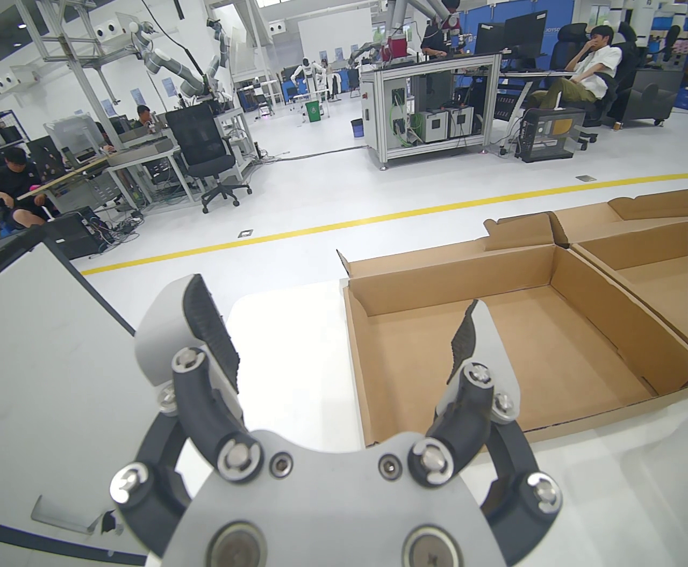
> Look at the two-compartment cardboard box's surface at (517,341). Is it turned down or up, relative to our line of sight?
up
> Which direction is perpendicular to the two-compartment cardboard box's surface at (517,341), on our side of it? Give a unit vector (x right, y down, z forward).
(-0.15, -0.77, -0.62)
